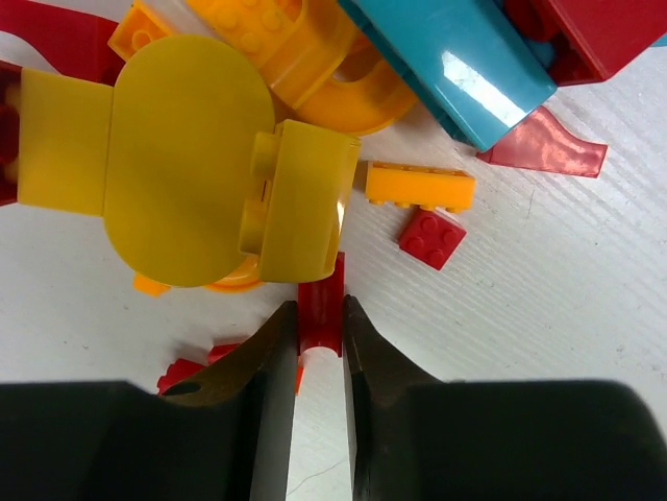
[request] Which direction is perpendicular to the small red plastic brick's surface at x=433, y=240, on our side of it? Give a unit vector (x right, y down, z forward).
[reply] [-0.15, 0.30, -0.94]
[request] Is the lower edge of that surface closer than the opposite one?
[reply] no
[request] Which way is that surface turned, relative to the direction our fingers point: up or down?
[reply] up
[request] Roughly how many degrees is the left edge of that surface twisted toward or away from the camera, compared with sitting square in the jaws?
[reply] away from the camera by 8 deg
